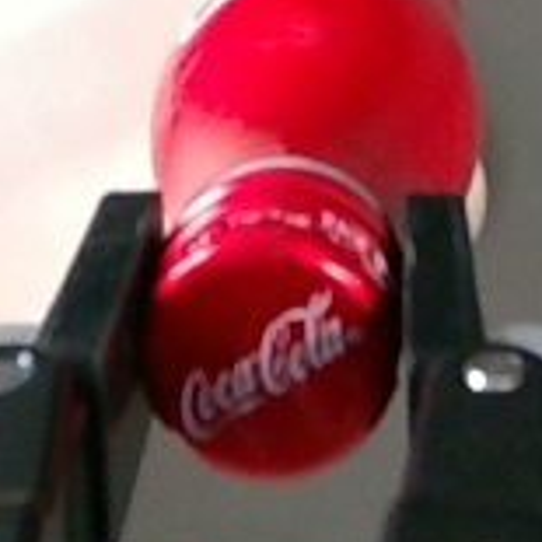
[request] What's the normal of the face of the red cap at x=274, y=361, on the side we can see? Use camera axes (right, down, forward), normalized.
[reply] (-0.05, 0.41, -0.91)
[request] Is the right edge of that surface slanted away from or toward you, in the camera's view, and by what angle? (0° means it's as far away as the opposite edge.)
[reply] toward me by 3°
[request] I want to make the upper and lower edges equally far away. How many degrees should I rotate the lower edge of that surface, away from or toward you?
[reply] turn it toward me by 28°
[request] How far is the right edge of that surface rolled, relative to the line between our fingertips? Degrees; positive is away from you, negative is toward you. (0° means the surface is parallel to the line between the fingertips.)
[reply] 0
